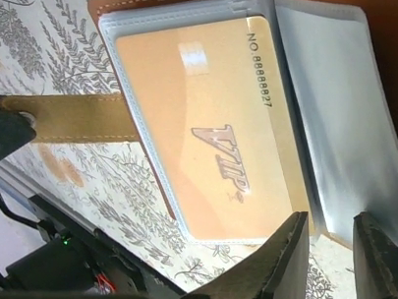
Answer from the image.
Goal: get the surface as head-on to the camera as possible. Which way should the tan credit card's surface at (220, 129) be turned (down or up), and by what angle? Turn it up by 30°.
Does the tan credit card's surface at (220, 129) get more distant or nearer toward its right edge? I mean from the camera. Nearer.
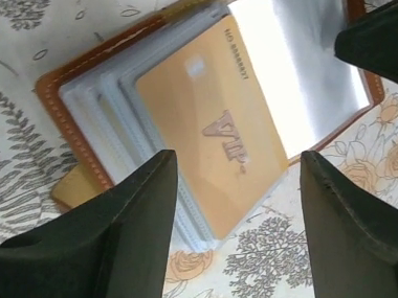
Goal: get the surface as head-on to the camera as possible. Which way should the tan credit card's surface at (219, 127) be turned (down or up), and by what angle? Turn it up by 14°.
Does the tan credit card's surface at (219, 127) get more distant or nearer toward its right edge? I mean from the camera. More distant.
